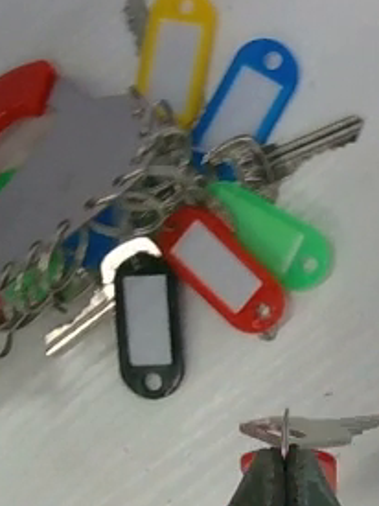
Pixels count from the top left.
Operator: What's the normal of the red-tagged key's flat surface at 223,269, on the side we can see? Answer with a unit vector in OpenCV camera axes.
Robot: (-0.34, 0.07, -0.94)
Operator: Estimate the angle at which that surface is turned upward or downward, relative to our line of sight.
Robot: 5 degrees downward
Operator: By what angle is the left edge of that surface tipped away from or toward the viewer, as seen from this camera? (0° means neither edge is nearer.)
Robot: 18 degrees away from the viewer
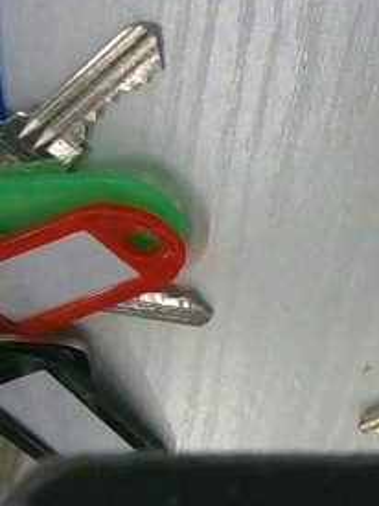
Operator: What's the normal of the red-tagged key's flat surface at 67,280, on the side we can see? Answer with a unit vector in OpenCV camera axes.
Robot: (-0.33, 0.51, -0.79)
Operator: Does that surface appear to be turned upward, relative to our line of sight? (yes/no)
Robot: no
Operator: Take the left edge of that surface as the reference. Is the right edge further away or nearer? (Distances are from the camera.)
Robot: nearer
